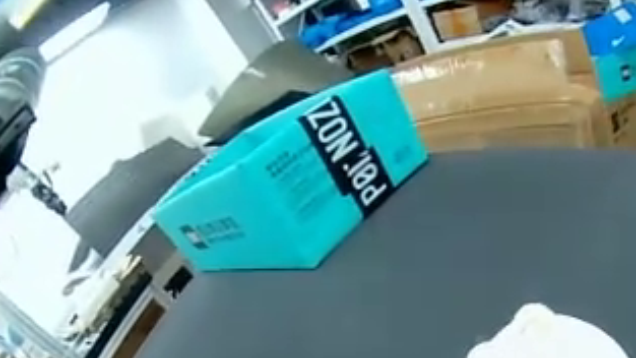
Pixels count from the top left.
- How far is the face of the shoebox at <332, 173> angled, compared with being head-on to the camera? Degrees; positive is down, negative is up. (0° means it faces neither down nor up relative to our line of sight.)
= -6
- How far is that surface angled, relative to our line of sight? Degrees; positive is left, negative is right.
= -38
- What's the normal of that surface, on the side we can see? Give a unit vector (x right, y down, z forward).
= (0.59, -0.08, -0.81)
